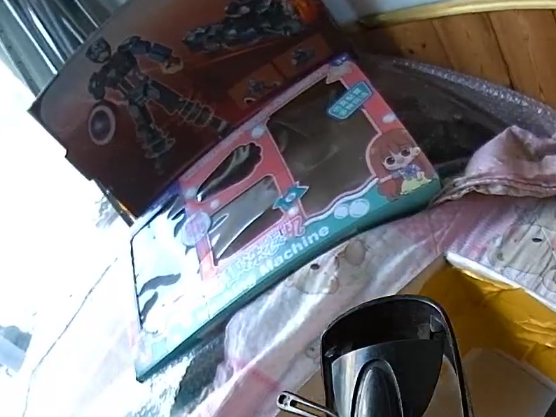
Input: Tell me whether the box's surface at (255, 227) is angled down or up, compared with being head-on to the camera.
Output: up
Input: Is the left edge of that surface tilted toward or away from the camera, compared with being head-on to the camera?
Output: away
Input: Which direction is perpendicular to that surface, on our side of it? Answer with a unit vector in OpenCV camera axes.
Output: [-0.55, -0.49, -0.67]
